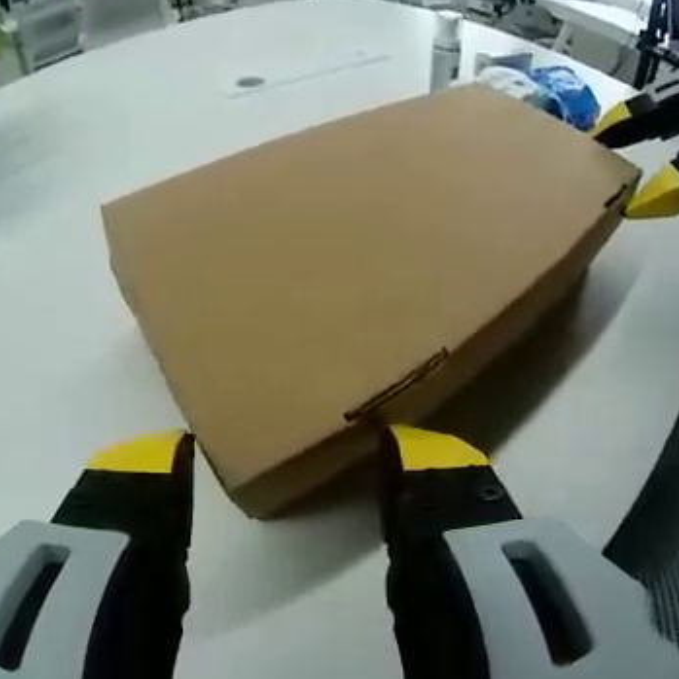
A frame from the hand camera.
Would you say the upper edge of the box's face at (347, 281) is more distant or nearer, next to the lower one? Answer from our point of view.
More distant
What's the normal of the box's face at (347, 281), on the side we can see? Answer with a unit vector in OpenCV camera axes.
[0.05, -0.53, -0.84]
